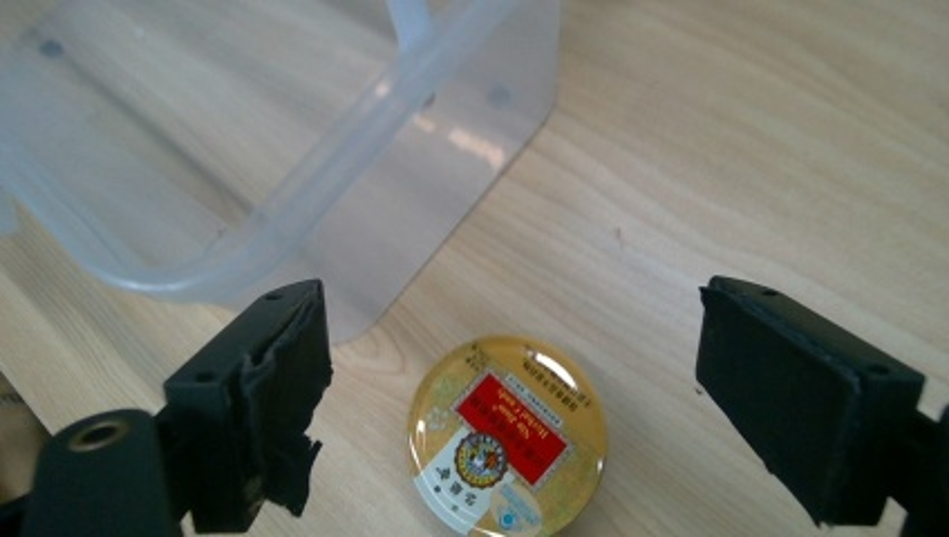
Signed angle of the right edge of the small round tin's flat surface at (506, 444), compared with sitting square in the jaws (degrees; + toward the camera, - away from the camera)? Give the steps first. Normal (right, down, forward): x=-0.14, y=-0.32, z=-0.93
Line between the fingertips: x=1.00, y=0.01, z=0.01
Result: 9
